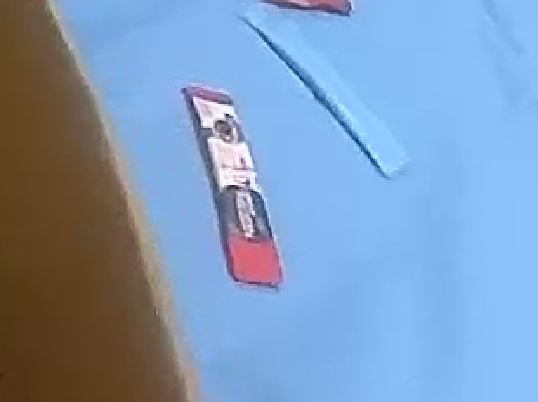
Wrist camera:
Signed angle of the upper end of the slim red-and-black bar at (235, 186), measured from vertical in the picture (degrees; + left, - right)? 15
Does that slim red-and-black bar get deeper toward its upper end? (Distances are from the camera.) yes
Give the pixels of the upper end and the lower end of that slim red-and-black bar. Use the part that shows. (205, 80) and (262, 292)
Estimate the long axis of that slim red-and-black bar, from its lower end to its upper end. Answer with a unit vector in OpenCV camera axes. (-0.23, -0.78, 0.59)
